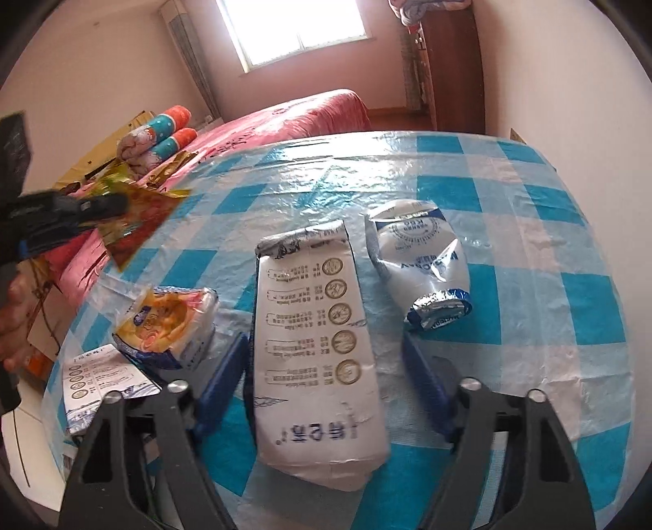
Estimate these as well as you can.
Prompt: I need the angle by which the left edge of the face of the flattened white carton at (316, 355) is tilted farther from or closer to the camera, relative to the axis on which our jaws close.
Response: 7 degrees farther from the camera.

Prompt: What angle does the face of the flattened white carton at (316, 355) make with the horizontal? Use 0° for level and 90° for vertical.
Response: 7 degrees.

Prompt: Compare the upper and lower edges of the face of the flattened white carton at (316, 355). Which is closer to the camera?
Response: The lower edge.

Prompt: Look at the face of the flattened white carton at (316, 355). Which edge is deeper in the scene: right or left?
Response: The left edge.

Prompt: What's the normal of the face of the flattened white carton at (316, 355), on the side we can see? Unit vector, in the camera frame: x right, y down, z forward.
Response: [-0.12, -0.63, -0.77]

